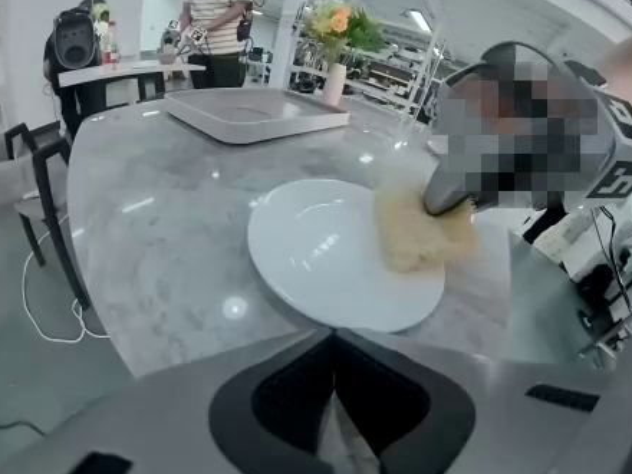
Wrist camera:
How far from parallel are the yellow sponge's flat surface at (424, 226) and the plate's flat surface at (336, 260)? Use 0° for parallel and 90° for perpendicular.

36 deg

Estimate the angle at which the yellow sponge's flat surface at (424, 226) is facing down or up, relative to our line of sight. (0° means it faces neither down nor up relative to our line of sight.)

up by 25 deg

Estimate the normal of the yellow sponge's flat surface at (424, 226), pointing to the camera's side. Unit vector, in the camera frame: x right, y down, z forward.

x=-0.28, y=-0.38, z=-0.88

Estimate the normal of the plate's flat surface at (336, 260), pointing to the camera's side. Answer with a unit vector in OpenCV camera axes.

x=0.21, y=-0.70, z=-0.68

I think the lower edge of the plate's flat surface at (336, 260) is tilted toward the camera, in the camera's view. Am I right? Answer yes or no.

yes

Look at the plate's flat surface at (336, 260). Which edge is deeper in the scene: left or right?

right

